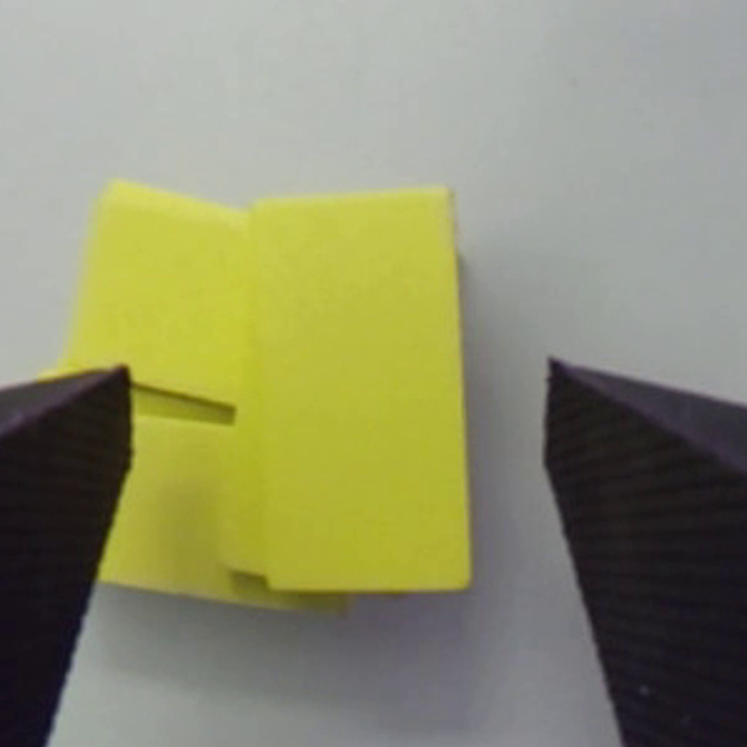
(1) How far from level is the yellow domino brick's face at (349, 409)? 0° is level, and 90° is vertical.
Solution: 2 deg
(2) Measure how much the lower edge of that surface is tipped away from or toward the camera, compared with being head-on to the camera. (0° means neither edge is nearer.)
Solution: Away by 3 deg
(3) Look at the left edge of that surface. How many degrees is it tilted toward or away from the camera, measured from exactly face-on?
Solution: Away by 8 deg
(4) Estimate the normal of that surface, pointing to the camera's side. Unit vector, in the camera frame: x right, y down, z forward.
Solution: [-0.12, 0.02, -0.99]
